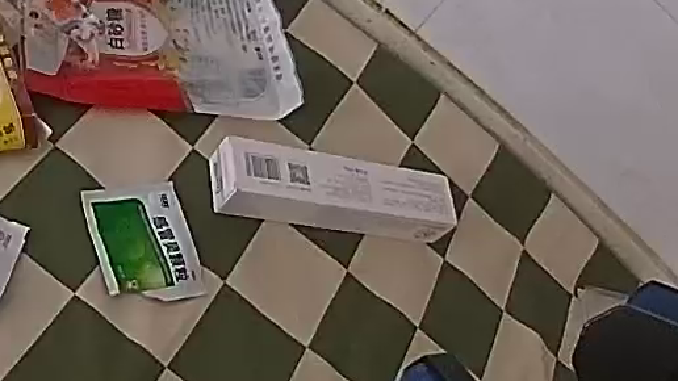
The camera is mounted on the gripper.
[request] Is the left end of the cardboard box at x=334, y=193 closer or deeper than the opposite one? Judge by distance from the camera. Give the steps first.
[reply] Ends: left x=209, y=173; right x=458, y=213
Axis, right to left (right, down, forward): [-0.85, -0.14, -0.51]
Result: closer
